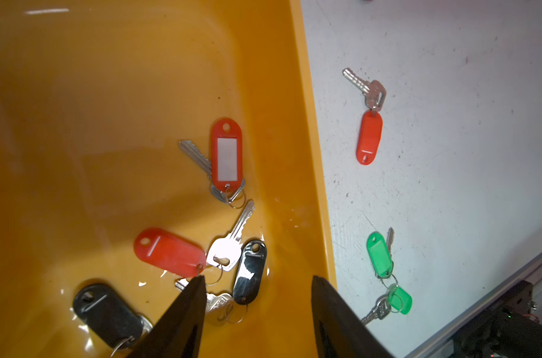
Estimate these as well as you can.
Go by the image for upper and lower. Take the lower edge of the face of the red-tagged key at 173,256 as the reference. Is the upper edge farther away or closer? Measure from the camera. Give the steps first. Normal (right, down, forward): [0.39, 0.11, -0.91]
Result: Closer
